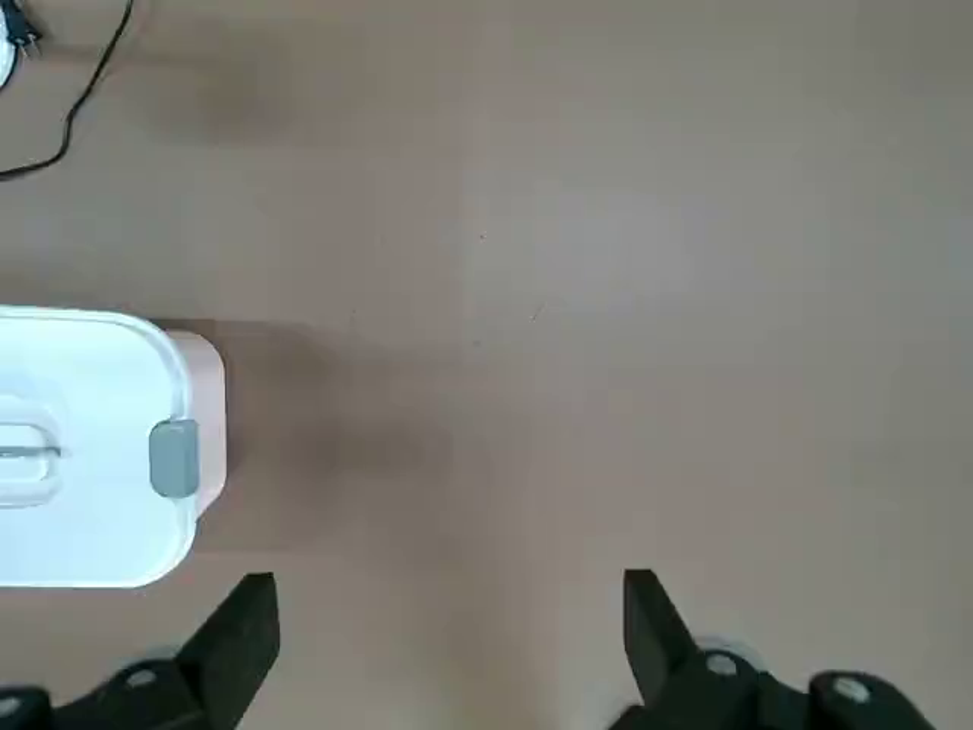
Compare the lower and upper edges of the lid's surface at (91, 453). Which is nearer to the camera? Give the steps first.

Normal (right, down, forward): x=0.00, y=0.13, z=-0.99
Result: The upper edge.

